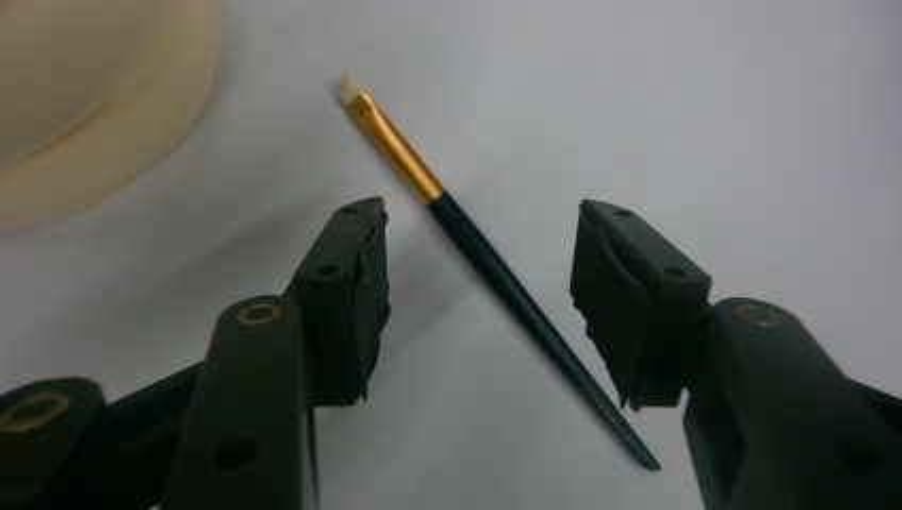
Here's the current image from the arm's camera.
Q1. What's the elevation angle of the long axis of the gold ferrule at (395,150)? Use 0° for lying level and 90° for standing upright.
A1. 2°

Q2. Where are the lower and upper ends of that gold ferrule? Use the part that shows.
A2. (436,198) and (352,99)

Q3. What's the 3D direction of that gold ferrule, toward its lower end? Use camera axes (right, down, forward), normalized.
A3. (0.65, 0.76, 0.09)

